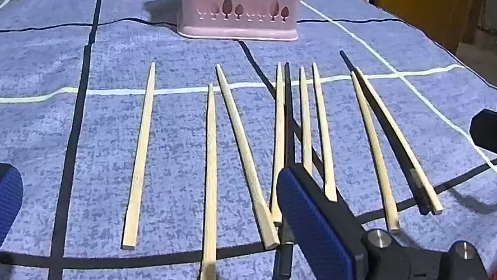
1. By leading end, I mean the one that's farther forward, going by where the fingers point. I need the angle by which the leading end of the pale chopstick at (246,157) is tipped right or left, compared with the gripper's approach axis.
1° right
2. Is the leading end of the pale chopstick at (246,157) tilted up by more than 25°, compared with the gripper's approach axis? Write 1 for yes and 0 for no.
0
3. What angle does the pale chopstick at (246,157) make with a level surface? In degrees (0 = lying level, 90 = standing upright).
0°
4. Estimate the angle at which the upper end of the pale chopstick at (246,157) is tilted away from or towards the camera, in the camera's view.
49° away
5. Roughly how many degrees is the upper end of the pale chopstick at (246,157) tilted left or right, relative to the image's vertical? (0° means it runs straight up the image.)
16° left
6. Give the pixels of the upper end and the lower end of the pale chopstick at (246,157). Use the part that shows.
(218,65) and (270,249)
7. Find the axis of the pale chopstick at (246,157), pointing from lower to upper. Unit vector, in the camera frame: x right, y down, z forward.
x=-0.21, y=-0.65, z=0.73
